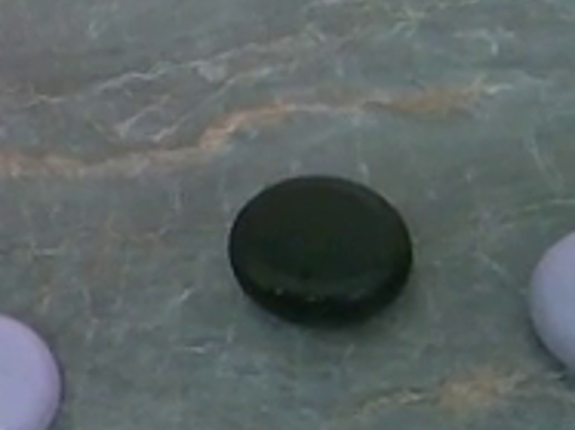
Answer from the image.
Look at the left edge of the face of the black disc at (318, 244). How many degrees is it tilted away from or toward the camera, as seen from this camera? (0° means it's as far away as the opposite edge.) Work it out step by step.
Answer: Normal (right, down, forward): (-0.10, -0.49, -0.86)
Result: Away by 5 degrees.
